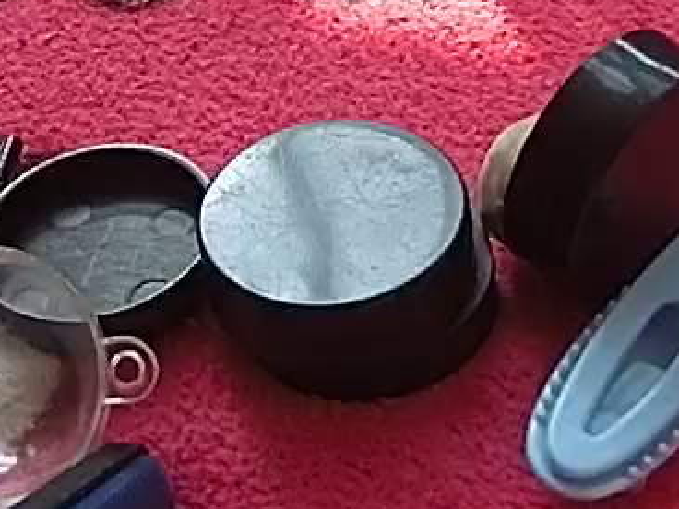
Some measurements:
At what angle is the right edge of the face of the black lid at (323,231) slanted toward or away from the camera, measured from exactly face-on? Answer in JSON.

{"direction": "toward", "degrees": 11}

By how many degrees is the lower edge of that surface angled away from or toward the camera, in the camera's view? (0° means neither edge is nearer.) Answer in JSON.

{"direction": "toward", "degrees": 45}

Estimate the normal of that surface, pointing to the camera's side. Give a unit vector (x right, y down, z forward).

x=-0.13, y=-0.69, z=-0.71

